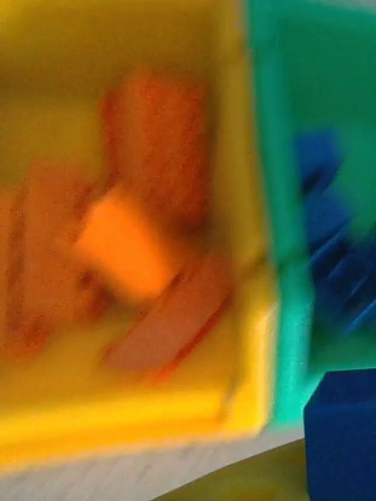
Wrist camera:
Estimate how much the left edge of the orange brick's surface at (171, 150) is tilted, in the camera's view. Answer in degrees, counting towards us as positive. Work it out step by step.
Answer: Normal (right, down, forward): x=0.25, y=-0.24, z=-0.94
Result: 15
